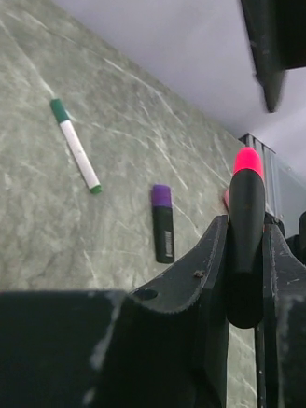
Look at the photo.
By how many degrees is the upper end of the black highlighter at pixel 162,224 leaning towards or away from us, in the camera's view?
Away by 21 degrees.

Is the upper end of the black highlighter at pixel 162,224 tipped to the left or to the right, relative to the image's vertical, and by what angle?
Left by 5 degrees.

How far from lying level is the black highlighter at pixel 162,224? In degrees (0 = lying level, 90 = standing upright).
3 degrees.

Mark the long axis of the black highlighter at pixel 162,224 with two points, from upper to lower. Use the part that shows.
159,184 and 166,264

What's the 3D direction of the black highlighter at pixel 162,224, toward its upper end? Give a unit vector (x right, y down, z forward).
x=-0.07, y=-0.91, z=0.41

